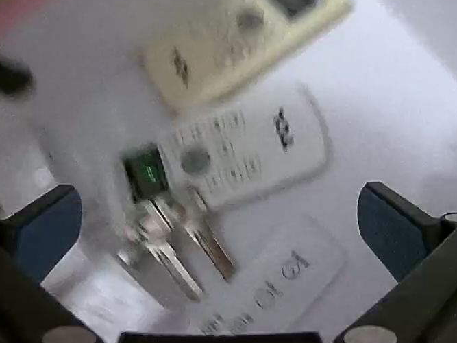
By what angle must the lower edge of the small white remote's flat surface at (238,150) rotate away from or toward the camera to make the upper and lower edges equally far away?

turn it 16 deg away from the camera

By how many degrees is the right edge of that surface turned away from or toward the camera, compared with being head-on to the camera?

8 deg toward the camera

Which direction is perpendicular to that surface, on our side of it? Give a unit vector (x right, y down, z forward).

[-0.15, -0.23, -0.96]

